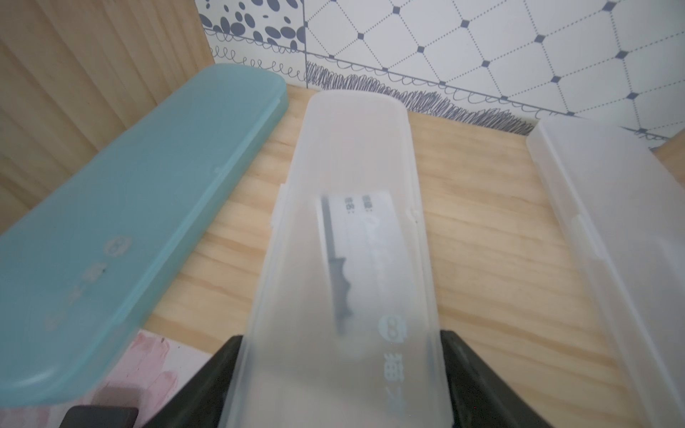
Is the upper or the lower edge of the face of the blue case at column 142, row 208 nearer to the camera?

lower

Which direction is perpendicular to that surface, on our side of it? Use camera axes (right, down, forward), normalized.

x=0.09, y=-0.57, z=-0.81

